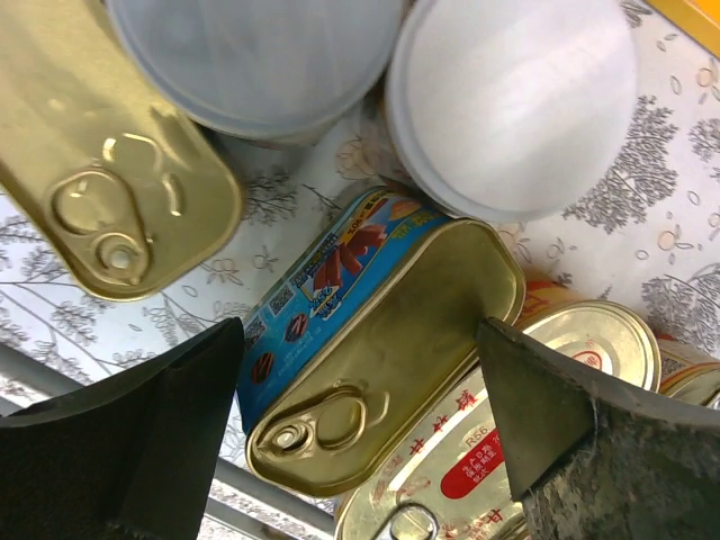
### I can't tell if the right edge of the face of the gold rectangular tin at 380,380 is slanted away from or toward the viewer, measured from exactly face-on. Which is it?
Away.

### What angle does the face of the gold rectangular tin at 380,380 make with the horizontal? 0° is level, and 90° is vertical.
18°.

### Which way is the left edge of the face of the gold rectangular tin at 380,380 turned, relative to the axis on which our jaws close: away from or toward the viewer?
Toward.

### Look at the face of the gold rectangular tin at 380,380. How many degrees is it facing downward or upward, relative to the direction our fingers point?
29° up.

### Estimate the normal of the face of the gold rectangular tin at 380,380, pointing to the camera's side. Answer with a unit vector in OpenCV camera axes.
[0.40, 0.31, -0.86]

